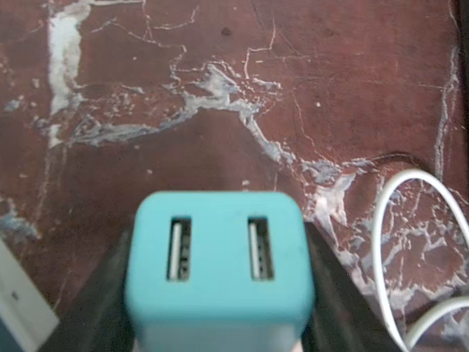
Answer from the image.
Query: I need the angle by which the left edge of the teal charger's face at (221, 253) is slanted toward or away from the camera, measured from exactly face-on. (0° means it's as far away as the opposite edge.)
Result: 2° toward the camera
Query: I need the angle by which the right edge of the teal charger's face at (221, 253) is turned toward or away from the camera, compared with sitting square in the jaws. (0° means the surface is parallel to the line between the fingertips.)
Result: 2° away from the camera
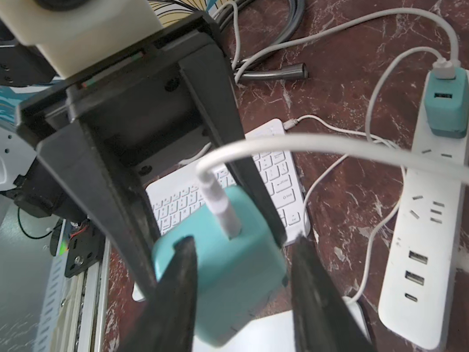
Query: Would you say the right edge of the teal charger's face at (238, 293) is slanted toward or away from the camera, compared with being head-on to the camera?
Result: Away from the camera
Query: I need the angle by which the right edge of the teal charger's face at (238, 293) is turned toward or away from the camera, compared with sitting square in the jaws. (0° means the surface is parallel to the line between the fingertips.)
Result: 22° away from the camera
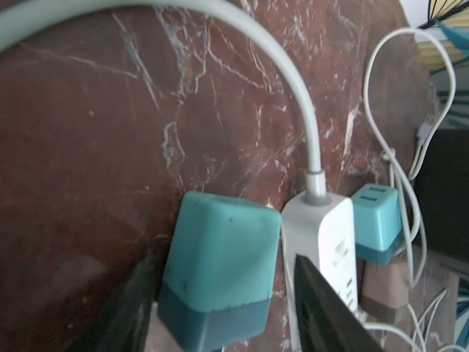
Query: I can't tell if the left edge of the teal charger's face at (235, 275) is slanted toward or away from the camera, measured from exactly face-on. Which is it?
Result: Toward the camera
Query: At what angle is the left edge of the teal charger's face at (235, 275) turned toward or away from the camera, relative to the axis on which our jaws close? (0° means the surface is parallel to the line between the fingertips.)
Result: 38° toward the camera
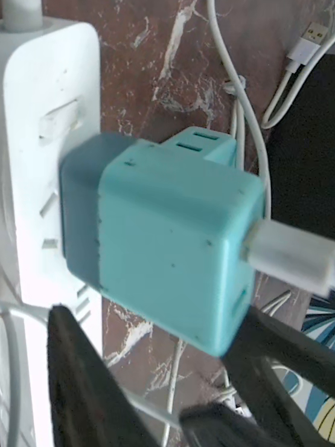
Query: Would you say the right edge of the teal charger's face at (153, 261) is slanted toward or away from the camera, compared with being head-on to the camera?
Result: Toward the camera
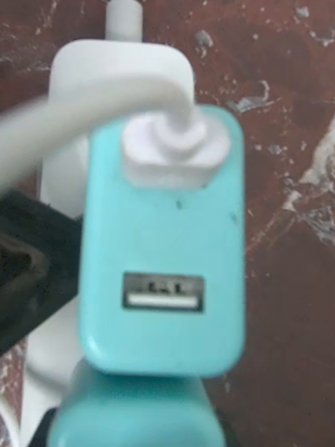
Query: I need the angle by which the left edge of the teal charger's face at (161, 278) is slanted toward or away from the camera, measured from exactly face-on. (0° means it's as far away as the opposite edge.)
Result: 5° toward the camera
